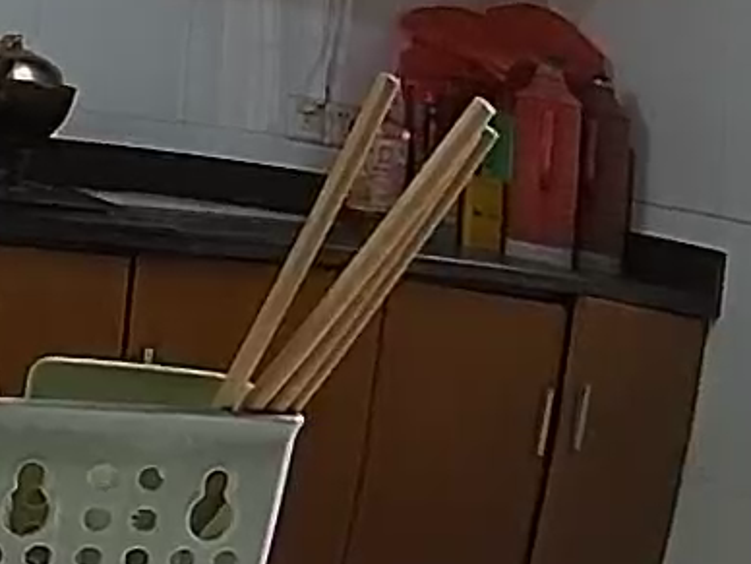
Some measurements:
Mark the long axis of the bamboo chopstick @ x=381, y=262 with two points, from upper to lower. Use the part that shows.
x=490, y=107 and x=264, y=414
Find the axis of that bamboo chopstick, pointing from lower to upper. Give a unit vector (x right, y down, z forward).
[0.62, -0.77, -0.14]
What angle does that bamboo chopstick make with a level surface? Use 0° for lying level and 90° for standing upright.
60°
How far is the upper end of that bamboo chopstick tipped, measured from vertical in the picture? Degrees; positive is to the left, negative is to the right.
-36
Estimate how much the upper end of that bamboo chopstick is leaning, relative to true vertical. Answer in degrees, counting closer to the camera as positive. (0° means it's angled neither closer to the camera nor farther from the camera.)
6
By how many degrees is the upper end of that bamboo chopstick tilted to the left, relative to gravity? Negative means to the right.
-29
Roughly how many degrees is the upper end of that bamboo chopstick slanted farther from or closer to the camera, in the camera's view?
Closer by 8°
